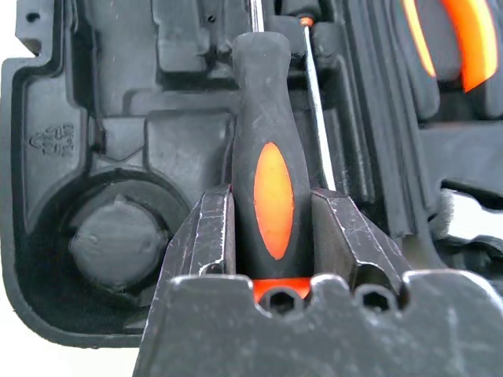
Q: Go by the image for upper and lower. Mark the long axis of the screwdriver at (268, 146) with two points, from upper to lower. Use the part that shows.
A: (251, 0) and (283, 278)
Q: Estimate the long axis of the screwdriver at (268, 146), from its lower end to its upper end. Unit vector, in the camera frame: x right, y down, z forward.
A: [-0.10, -0.97, 0.22]
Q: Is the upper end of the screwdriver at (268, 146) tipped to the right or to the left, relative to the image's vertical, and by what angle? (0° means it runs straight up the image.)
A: 7 deg left
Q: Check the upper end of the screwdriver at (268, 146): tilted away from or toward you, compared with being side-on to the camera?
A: Away
